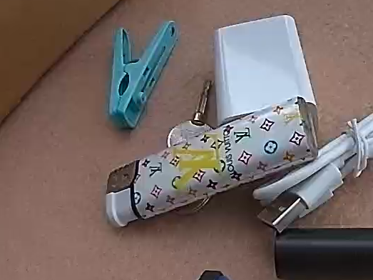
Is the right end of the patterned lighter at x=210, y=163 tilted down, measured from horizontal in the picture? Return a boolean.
False
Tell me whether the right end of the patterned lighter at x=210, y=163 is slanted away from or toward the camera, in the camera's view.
Toward
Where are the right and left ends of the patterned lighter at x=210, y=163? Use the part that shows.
x=320, y=122 and x=103, y=206
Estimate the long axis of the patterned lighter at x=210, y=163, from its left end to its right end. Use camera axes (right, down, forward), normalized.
(0.84, -0.34, -0.43)
